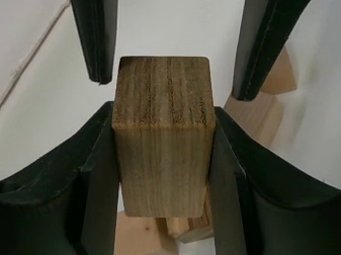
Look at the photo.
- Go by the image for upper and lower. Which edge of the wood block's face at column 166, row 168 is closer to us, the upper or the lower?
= Upper
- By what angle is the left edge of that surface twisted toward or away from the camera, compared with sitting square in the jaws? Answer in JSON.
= {"direction": "none", "degrees": 0}
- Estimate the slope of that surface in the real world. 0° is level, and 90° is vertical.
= 79 deg
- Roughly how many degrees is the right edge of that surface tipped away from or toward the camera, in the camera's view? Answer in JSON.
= {"direction": "none", "degrees": 0}
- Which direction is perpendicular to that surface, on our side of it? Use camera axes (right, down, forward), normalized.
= [0.01, 0.80, -0.60]
